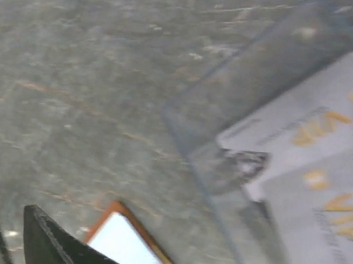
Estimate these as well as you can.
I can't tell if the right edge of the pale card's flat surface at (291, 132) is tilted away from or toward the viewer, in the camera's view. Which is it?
toward the viewer

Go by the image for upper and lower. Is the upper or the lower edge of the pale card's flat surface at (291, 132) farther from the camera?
the upper edge

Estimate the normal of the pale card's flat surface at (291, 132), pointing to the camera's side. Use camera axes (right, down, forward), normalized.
(-0.56, -0.32, -0.77)

